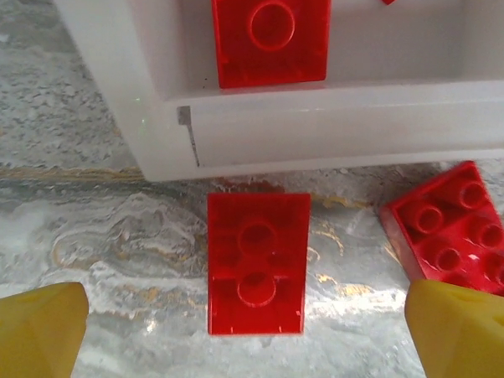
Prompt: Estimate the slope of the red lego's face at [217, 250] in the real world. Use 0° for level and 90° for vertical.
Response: 5°

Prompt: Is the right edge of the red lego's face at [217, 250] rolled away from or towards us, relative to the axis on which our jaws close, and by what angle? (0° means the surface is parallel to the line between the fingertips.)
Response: 0°

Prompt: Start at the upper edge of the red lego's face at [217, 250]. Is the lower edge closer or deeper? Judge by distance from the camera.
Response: Deeper

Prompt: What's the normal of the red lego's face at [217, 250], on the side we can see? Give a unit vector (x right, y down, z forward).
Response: x=0.02, y=0.13, z=-0.99

